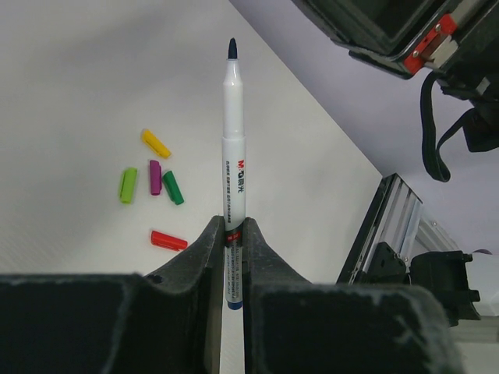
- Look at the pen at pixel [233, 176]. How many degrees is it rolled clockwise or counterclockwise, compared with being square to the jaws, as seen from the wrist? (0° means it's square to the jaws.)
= 3° CW
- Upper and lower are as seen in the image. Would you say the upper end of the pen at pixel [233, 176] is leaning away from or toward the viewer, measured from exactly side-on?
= toward
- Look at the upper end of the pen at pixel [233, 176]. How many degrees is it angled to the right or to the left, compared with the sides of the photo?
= 1° right
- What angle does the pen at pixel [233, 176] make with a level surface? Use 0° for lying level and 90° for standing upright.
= 44°
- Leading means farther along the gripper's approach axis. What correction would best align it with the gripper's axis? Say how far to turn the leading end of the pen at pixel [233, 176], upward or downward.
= turn it 67° down
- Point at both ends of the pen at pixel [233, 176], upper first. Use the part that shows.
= [235, 38] and [232, 309]
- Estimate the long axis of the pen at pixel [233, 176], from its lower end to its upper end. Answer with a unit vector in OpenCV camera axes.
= (0.03, -0.90, -0.44)
